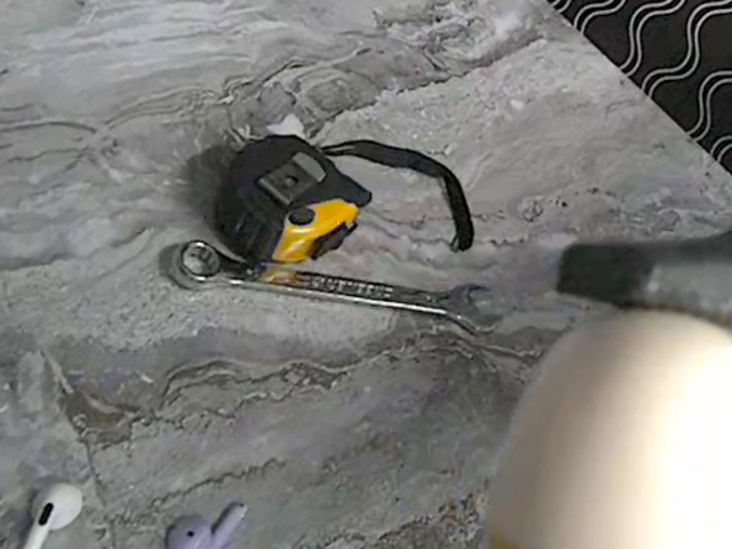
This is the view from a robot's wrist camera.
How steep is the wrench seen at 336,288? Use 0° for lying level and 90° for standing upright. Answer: 1°
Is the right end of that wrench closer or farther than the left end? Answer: farther
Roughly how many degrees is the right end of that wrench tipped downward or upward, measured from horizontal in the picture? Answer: 9° downward
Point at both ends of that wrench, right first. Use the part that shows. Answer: 494,312 and 163,261
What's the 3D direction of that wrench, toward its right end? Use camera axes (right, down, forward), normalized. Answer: (0.93, 0.17, 0.34)
